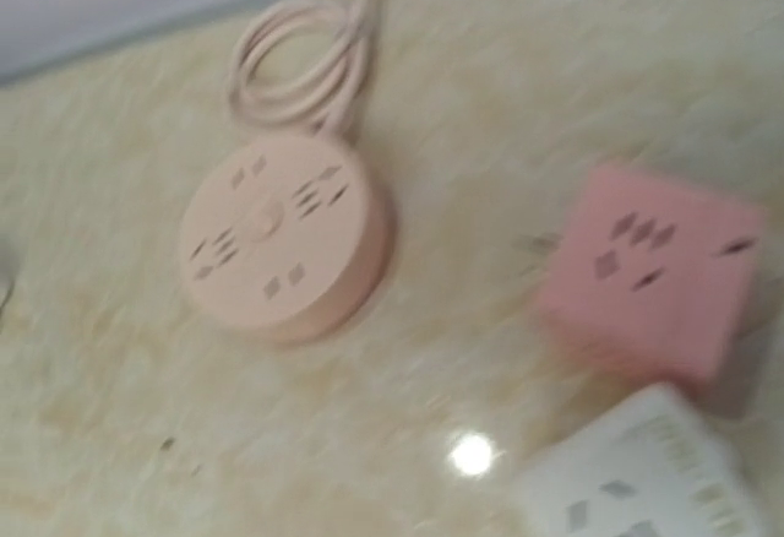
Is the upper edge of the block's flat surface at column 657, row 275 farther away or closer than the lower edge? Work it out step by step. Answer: Normal (right, down, forward): x=-0.35, y=-0.36, z=-0.86
Result: farther away
